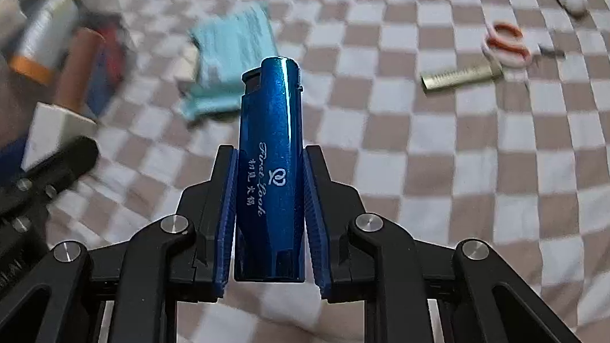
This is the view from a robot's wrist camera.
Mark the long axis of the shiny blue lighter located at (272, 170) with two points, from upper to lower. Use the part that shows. (276, 56) and (268, 282)
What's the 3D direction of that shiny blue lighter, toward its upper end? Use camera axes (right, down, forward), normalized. (0.00, -0.97, 0.24)
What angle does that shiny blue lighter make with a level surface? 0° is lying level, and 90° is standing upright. 11 deg
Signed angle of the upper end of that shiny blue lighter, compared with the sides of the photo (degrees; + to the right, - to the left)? 2
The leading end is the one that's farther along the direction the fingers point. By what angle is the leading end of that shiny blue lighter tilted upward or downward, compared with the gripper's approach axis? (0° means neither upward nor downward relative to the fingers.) 44 deg upward
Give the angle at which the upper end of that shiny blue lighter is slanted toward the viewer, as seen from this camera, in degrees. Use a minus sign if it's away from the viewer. -16
